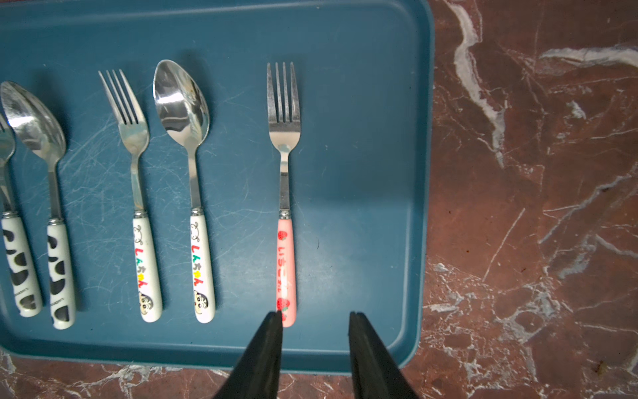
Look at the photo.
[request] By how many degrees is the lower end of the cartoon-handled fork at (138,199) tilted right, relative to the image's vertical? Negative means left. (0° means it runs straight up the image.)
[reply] 6
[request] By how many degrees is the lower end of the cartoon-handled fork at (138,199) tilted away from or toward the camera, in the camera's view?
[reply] 0 deg
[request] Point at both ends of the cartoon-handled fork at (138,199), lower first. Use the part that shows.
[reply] (151,322) and (125,70)
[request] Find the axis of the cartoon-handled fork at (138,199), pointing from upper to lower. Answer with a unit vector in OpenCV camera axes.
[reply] [0.07, 1.00, 0.06]
